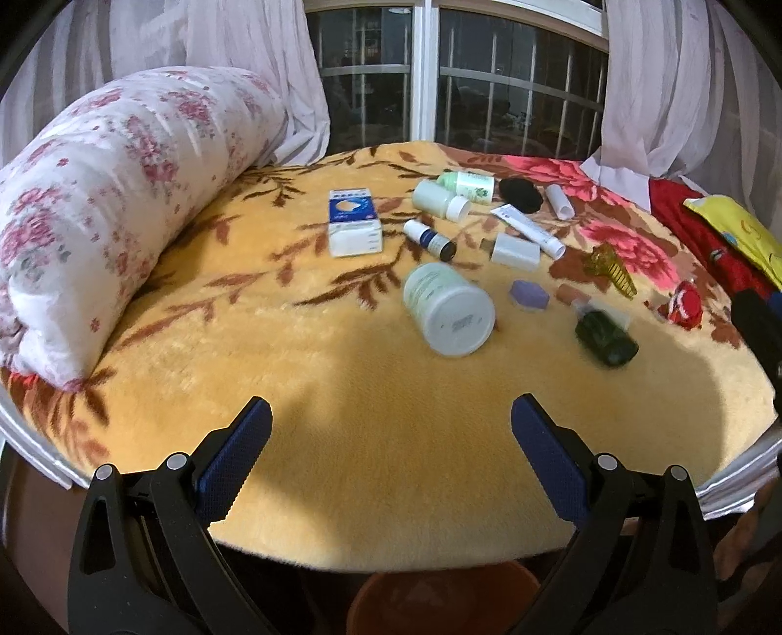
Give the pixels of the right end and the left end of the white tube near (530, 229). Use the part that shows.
(563, 255) and (495, 205)

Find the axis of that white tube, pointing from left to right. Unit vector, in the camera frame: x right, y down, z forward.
(0.42, 0.66, -0.62)

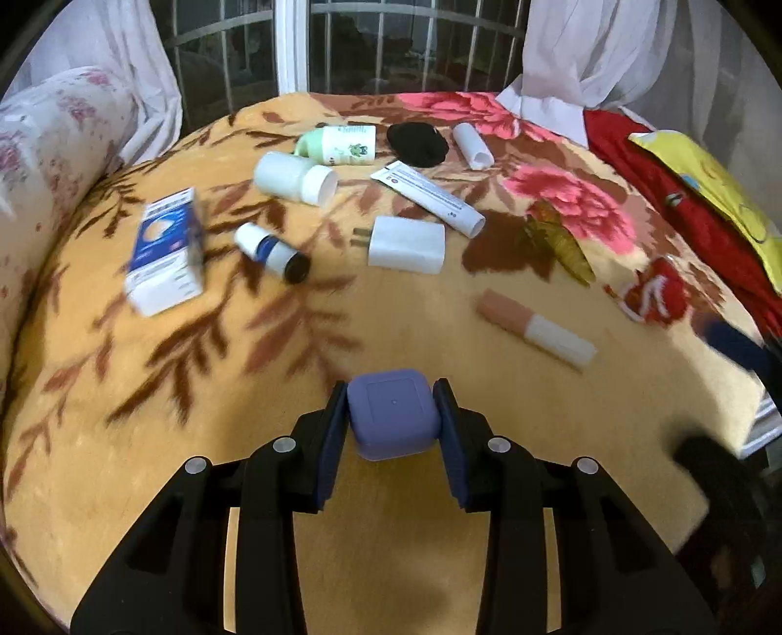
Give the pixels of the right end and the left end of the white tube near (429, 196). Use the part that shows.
(480, 231) and (377, 164)

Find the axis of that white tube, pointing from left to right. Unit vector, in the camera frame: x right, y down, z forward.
(0.66, 0.65, -0.37)

